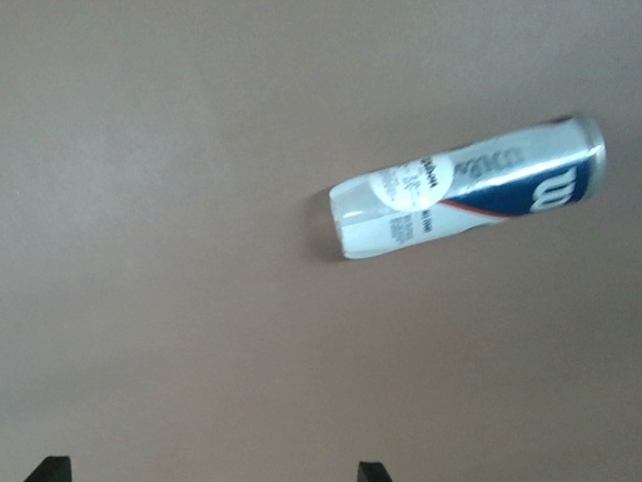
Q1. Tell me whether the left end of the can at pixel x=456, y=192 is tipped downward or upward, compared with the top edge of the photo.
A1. down

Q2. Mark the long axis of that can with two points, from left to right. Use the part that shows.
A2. x=335, y=226 and x=606, y=150

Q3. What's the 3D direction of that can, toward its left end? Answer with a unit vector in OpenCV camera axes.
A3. [-0.97, 0.26, -0.02]

